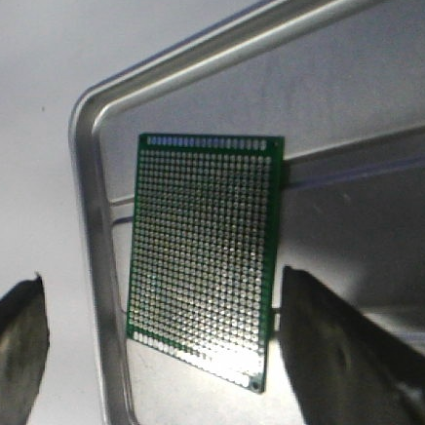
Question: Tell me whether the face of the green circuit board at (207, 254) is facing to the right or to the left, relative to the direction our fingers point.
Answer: To the left

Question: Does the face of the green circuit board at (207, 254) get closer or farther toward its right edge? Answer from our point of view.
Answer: Closer

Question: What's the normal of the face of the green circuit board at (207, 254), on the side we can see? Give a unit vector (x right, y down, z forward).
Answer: x=-0.57, y=0.05, z=-0.82

